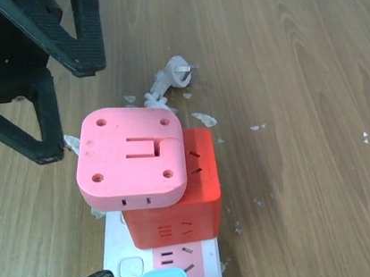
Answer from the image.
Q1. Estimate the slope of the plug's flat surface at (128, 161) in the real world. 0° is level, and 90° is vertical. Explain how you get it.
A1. Normal (right, down, forward): x=0.03, y=-0.65, z=-0.76
Up: x=-0.05, y=-0.64, z=-0.77
Result: 5°.

